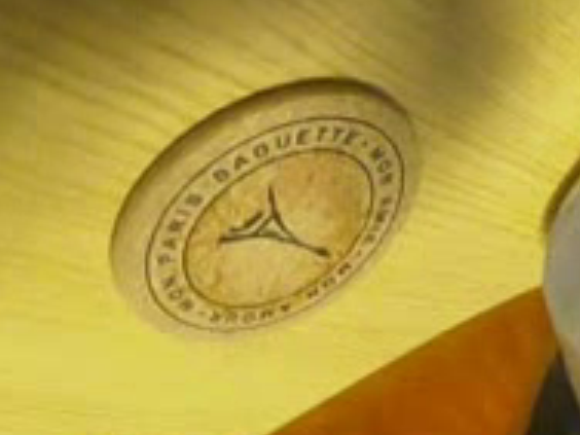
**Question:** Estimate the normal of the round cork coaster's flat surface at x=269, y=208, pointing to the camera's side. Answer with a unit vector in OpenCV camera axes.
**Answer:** x=0.57, y=0.53, z=-0.63

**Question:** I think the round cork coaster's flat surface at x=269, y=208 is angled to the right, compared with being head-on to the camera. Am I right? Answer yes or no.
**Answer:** yes

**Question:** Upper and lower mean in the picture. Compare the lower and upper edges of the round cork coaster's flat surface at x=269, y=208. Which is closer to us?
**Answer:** upper

